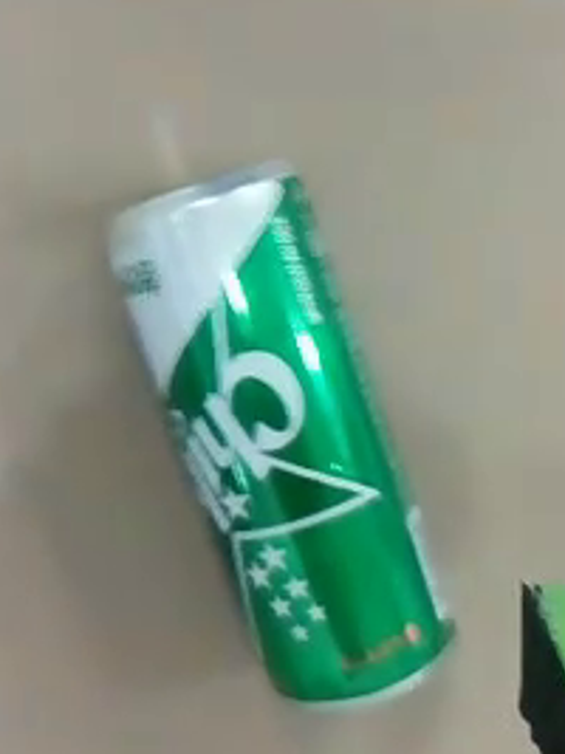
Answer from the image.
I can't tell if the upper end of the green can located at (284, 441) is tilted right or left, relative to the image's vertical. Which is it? left
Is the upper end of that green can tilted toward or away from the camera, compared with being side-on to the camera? toward
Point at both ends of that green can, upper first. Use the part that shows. (195, 184) and (371, 699)
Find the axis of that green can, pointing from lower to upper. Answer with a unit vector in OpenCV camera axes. (-0.32, -0.93, -0.16)
